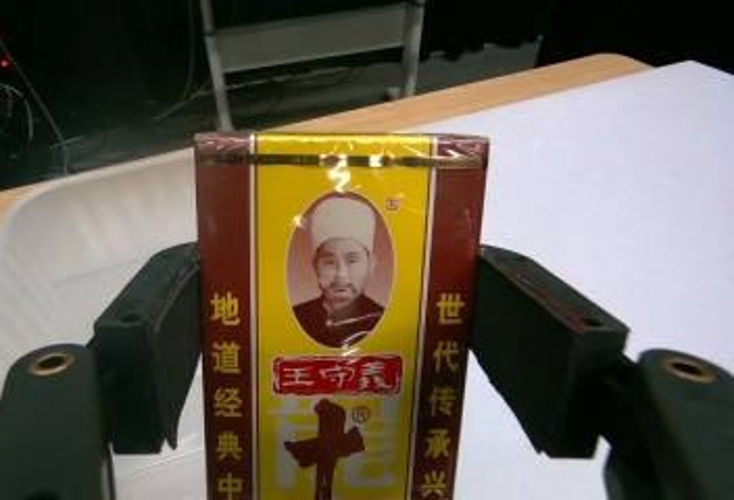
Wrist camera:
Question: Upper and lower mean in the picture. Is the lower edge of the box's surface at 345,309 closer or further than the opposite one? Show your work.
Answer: Normal (right, down, forward): x=0.19, y=0.24, z=-0.95
Result: further

